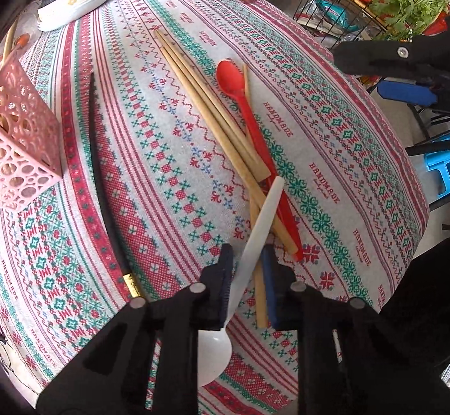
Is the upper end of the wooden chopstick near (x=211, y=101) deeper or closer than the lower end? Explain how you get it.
Ends: upper (x=155, y=30); lower (x=265, y=179)
Axis, lower to upper (right, down, forward): x=-0.52, y=-0.84, z=0.12
Result: deeper
